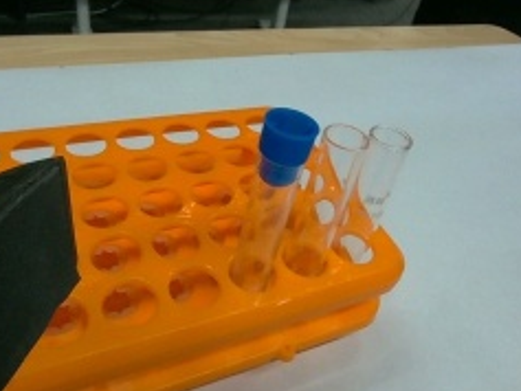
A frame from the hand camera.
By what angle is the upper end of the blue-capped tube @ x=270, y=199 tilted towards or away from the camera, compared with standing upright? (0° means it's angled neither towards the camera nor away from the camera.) towards by 1°
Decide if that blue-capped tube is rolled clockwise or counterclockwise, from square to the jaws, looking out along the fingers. clockwise
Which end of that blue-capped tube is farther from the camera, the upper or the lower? lower
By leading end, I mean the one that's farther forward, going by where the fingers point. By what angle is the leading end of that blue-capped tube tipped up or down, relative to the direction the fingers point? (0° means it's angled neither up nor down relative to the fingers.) down by 69°
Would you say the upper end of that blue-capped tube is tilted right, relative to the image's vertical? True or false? true
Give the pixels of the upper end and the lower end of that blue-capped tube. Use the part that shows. x=295, y=110 and x=244, y=289
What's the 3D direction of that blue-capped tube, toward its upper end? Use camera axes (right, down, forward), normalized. x=0.19, y=-0.71, z=-0.68
